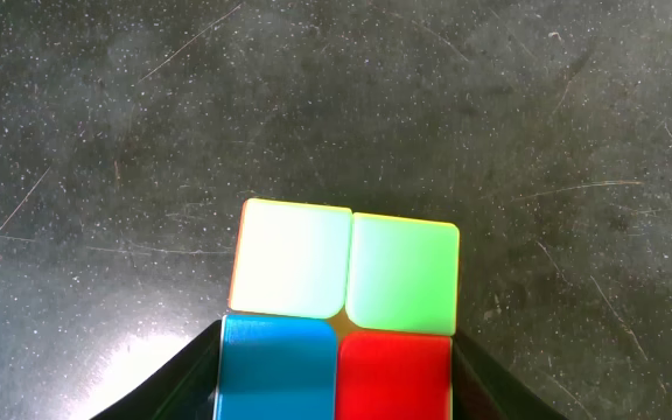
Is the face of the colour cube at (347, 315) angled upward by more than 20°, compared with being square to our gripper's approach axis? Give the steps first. Normal (right, down, forward): [0.06, -0.21, -0.98]
Fingers: [0.02, -0.47, 0.88]
Result: yep
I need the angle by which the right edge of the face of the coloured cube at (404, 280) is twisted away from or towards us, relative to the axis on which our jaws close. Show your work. Normal (right, down, forward): [0.09, -0.21, -0.97]
Line between the fingertips: [1.00, 0.02, -0.01]
Result: away from us by 5°
